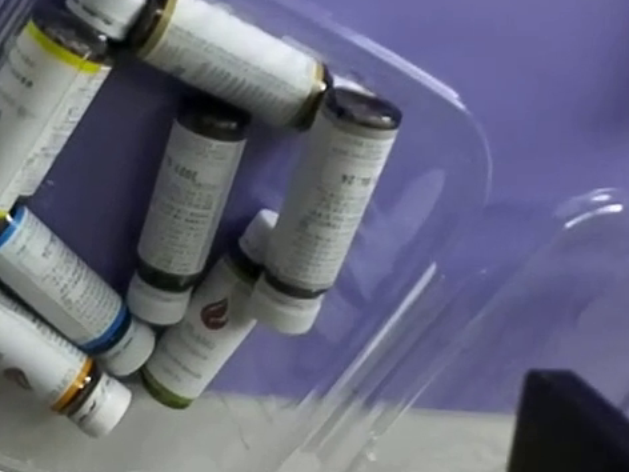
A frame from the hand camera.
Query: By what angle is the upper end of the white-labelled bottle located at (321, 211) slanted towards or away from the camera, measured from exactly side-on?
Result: 22° towards
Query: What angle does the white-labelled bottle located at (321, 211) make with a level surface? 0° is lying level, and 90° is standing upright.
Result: 1°
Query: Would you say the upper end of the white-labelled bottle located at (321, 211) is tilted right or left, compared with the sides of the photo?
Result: right
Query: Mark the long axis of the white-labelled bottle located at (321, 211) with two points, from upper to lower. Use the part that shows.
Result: (367, 87) and (277, 331)
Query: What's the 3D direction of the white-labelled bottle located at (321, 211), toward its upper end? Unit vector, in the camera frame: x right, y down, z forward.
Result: (0.31, -0.87, -0.39)
